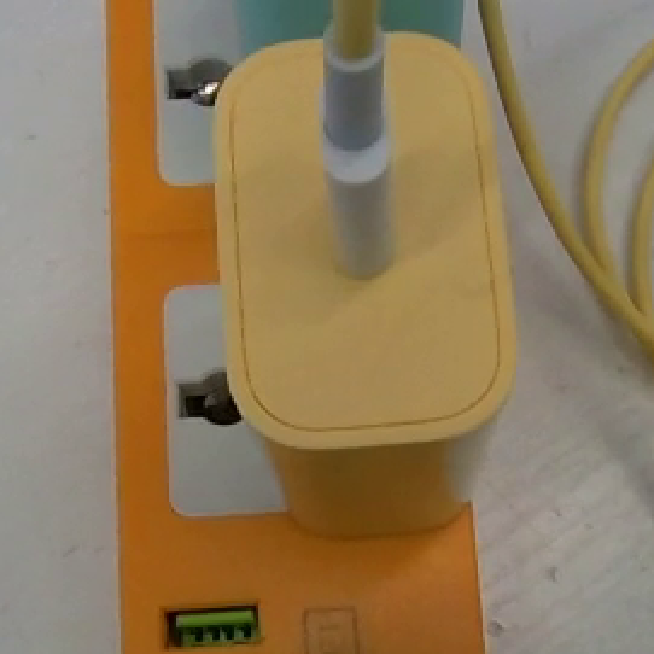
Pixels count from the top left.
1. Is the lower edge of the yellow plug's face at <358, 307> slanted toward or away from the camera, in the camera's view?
Toward
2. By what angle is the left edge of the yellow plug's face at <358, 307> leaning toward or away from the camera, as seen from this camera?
Away by 5 degrees
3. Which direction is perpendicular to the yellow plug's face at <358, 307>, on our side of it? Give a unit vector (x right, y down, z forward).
x=-0.11, y=-0.36, z=-0.93
